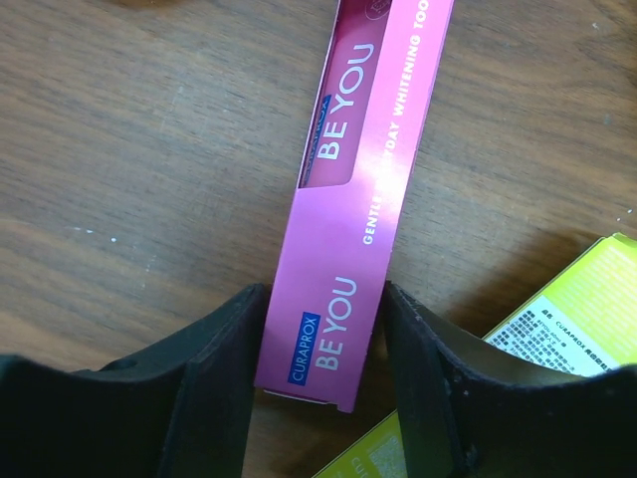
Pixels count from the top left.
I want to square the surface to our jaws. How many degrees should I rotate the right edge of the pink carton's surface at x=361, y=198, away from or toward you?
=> turn it away from me by 6°
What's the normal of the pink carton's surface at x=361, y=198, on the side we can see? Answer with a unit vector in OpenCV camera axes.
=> x=-0.12, y=0.03, z=-0.99
